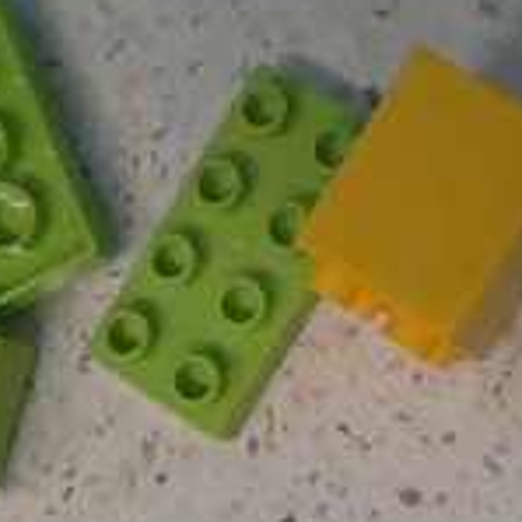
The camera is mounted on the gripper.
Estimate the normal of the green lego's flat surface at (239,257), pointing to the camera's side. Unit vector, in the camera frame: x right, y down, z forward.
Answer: x=-0.32, y=-0.19, z=-0.93
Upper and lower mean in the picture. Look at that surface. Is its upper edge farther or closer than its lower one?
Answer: Farther
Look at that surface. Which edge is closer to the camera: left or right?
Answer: Right
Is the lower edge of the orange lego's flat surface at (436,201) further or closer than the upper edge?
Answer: Closer
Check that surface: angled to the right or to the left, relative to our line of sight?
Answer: Left
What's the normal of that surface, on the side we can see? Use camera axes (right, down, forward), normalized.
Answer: x=-0.29, y=-0.17, z=-0.94
